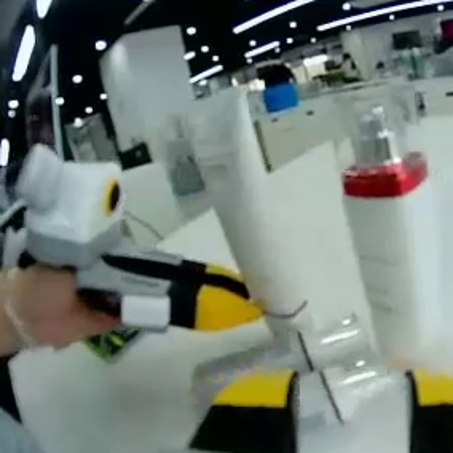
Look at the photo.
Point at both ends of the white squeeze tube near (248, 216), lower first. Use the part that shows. (295, 336) and (210, 94)
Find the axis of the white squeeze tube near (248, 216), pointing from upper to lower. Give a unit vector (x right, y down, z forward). [0.35, 0.89, 0.28]
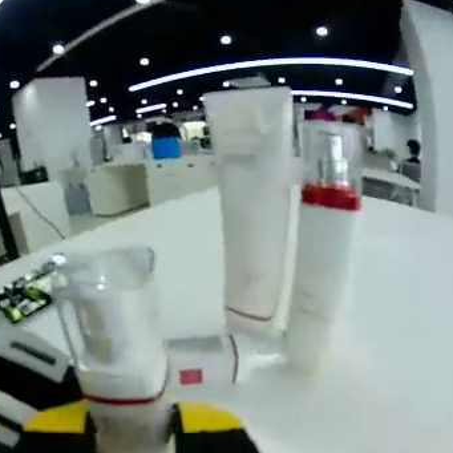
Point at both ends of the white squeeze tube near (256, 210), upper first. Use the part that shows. (247, 87) and (247, 334)
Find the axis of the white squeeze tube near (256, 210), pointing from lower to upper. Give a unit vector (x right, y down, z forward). [0.00, -0.97, -0.23]
